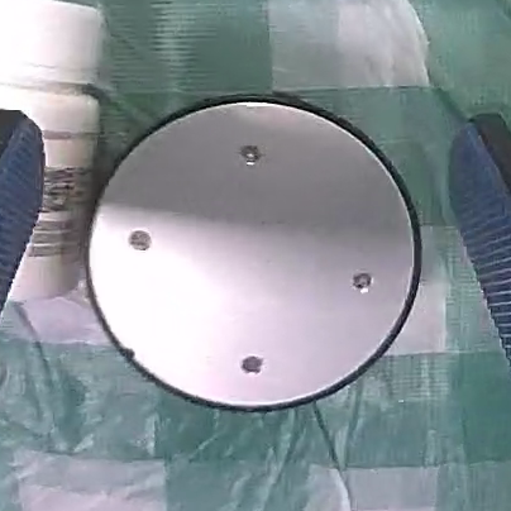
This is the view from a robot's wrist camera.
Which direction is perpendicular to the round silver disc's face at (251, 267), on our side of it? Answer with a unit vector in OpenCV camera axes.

[-0.01, 0.24, -0.97]

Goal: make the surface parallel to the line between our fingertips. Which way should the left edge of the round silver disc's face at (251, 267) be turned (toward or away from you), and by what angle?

turn it toward me by 2°

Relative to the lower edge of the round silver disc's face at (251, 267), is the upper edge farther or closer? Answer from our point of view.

closer

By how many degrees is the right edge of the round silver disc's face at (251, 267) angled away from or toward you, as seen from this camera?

toward by 1°

